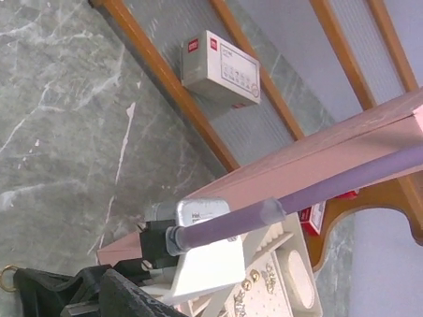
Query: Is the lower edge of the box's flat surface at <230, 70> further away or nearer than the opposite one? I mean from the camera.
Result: Nearer
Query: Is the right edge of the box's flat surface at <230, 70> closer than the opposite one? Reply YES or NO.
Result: NO
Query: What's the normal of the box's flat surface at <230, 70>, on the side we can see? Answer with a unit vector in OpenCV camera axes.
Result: (0.84, -0.15, -0.51)
